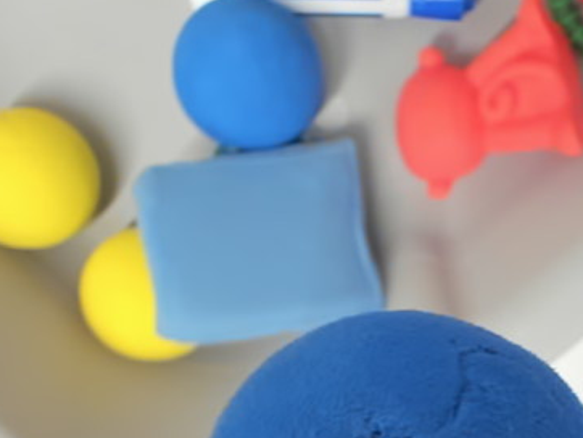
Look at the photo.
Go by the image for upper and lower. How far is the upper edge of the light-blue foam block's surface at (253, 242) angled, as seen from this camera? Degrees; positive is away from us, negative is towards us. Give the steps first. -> Normal (right, down, forward): (0.28, -0.22, -0.93)
Result: 12
